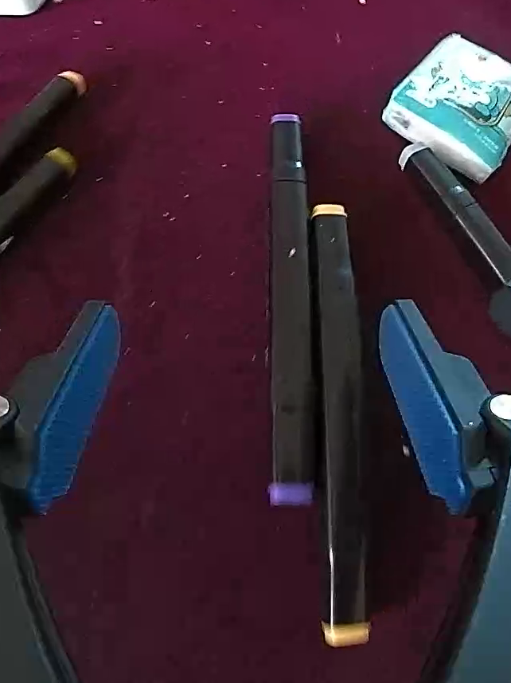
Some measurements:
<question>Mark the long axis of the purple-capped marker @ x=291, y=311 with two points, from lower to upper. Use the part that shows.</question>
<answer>x=294, y=506 and x=283, y=114</answer>
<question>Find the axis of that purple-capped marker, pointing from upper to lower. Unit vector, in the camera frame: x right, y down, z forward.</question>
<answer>(-0.01, 0.95, -0.32)</answer>
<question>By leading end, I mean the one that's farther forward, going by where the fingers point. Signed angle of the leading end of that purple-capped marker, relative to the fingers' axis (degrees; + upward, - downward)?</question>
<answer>38</answer>
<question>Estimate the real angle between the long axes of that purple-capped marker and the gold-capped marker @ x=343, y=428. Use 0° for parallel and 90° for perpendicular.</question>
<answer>4 degrees</answer>
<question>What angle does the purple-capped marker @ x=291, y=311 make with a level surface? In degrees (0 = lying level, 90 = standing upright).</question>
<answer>1 degree</answer>
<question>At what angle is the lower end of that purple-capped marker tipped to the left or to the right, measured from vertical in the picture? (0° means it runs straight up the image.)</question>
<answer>Right by 2 degrees</answer>
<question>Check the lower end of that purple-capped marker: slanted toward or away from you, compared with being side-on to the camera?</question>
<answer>Toward</answer>
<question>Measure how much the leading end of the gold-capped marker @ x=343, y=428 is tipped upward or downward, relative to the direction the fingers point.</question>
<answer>Up by 34 degrees</answer>
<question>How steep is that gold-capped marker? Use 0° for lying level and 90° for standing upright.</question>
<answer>4 degrees</answer>
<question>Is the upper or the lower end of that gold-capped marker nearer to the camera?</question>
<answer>Lower</answer>
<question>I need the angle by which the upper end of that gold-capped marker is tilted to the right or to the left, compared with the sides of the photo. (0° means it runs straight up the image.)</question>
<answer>Left by 2 degrees</answer>
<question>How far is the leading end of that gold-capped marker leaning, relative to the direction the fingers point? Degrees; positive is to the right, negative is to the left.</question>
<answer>3</answer>
